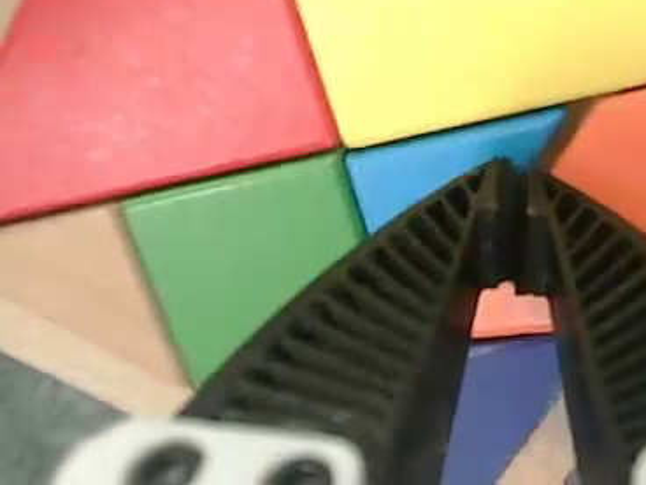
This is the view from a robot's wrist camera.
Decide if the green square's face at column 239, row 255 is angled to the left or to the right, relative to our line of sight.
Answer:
To the left
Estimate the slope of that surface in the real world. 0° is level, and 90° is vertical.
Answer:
1°
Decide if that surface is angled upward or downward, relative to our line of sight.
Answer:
Downward
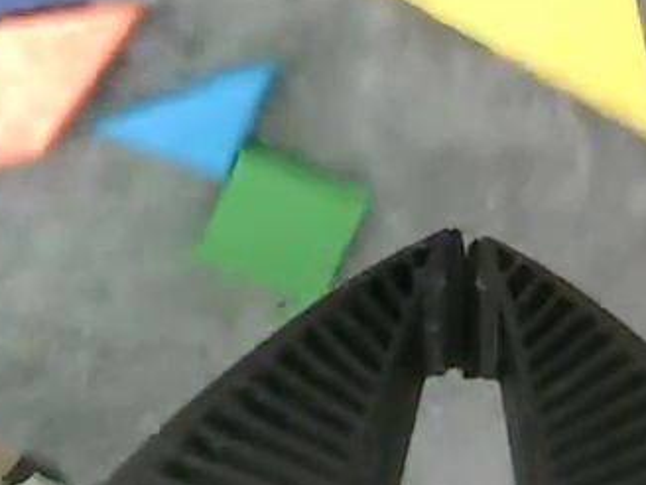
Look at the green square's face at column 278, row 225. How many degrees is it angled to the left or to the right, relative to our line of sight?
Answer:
To the left by 4°
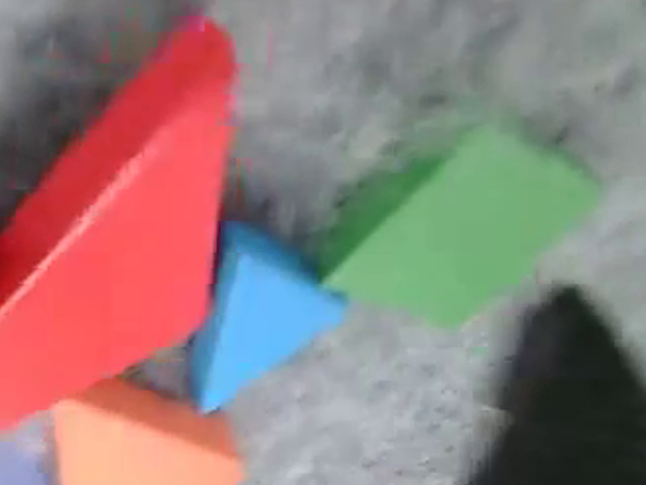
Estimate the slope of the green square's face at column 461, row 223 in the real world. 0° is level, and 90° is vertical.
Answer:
5°
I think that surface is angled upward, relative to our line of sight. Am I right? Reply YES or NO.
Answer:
NO
